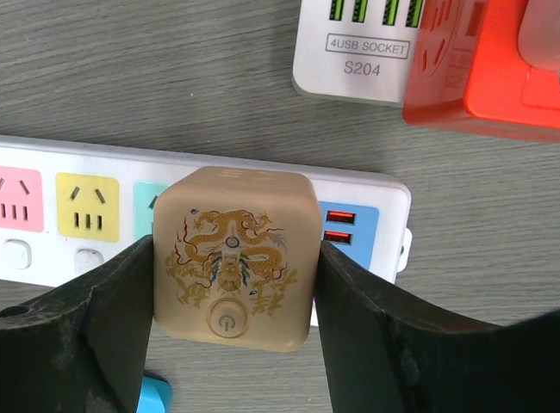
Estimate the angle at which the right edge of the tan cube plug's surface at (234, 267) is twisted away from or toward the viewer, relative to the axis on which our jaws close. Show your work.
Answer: Normal (right, down, forward): [-0.01, 0.18, -0.98]
Line between the fingertips: [1.00, 0.01, 0.10]
Result: toward by 6°
